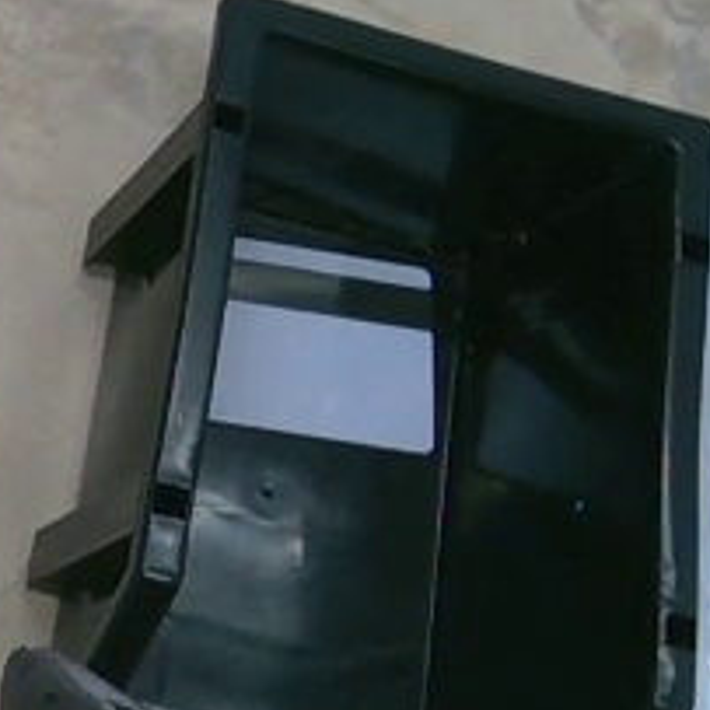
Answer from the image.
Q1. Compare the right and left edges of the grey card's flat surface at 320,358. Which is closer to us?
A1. Left.

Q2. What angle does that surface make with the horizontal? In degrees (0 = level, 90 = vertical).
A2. 1 degree.

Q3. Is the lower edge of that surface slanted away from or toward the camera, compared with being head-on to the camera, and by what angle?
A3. Toward by 19 degrees.

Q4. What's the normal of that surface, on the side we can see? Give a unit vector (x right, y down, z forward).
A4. (0.49, -0.29, -0.82)

